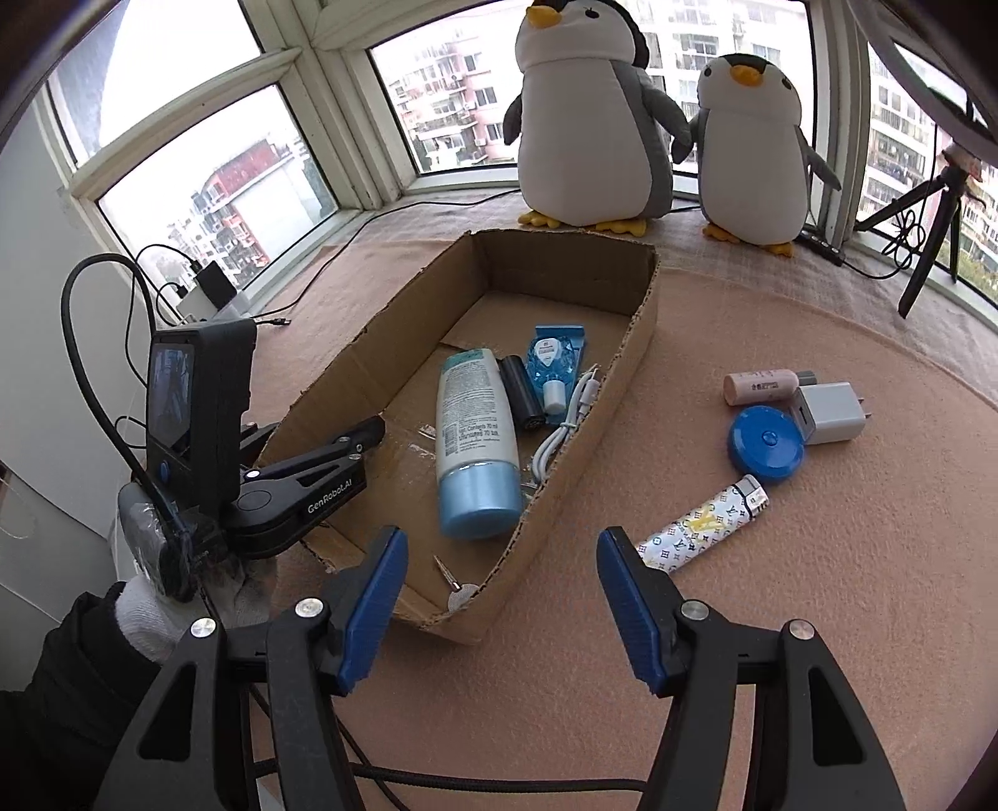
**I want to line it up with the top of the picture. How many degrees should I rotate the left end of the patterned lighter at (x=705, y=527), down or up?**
turn it 33° up

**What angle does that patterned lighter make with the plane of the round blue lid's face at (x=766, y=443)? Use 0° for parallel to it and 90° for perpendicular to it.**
2°

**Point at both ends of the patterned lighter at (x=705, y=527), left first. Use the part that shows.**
(x=644, y=564) and (x=762, y=487)

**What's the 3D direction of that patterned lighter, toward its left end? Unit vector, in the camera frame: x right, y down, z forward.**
[-0.90, 0.43, -0.06]

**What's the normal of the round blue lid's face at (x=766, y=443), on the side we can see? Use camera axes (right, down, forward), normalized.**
[-0.26, -0.58, -0.77]

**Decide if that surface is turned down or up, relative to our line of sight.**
up

